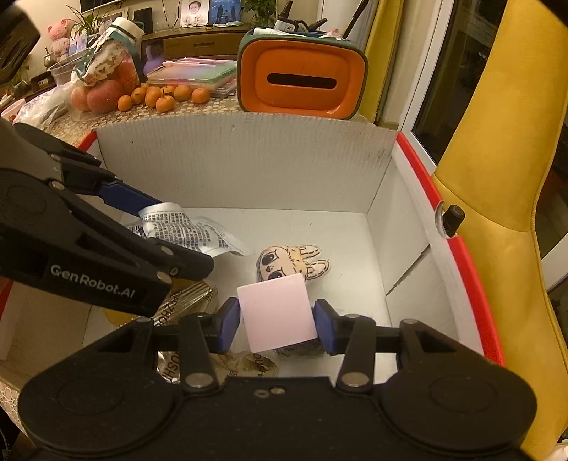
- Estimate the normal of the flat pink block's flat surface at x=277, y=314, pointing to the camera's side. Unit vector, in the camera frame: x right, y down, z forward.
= [-0.01, -0.33, -0.94]
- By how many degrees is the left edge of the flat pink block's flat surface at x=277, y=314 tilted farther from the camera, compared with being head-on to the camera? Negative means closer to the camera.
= 2
